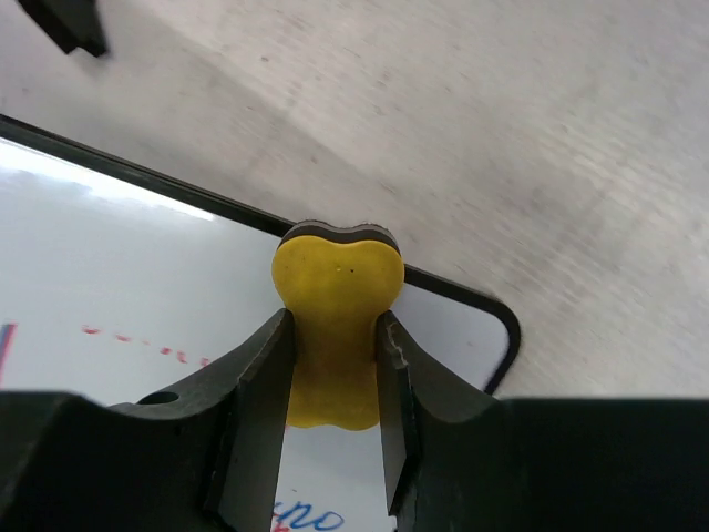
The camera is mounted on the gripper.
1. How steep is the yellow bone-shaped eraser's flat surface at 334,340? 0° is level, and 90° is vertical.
23°
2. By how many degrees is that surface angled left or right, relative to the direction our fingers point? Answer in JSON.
{"direction": "left", "degrees": 4}
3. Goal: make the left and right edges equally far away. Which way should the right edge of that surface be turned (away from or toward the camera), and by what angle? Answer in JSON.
{"turn": "away", "degrees": 7}
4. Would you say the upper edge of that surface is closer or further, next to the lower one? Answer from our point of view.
closer
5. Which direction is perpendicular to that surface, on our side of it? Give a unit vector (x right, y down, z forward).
x=-0.06, y=0.36, z=-0.93
